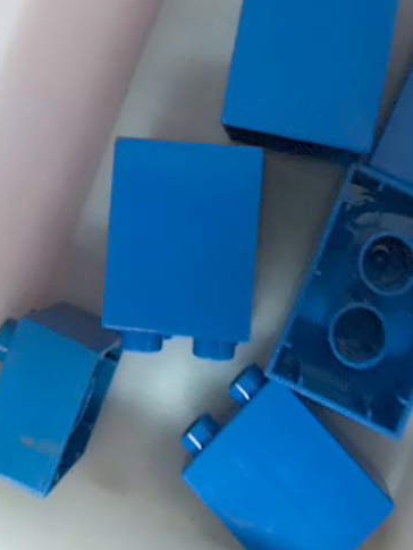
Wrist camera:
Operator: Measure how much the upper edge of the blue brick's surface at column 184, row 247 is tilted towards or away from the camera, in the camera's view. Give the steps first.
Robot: Normal (right, down, forward): x=-0.10, y=0.09, z=-0.99
Result: Towards by 3 degrees.
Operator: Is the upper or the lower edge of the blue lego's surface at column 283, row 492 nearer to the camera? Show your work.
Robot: Normal (right, down, forward): x=-0.08, y=0.08, z=-0.99
Result: Upper.
